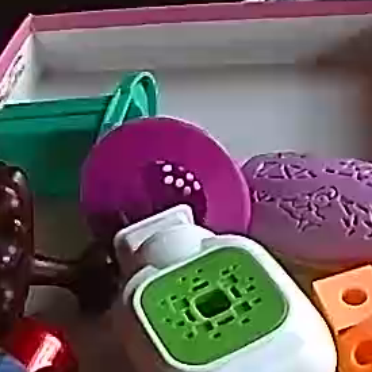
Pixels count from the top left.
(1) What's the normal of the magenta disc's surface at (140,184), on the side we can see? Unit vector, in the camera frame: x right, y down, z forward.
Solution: x=-0.41, y=0.14, z=-0.90
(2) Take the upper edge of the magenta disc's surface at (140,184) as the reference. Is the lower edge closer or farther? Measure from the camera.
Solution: Farther.
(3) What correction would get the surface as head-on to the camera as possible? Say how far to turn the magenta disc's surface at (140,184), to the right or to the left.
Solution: Turn it 27 deg to the right.
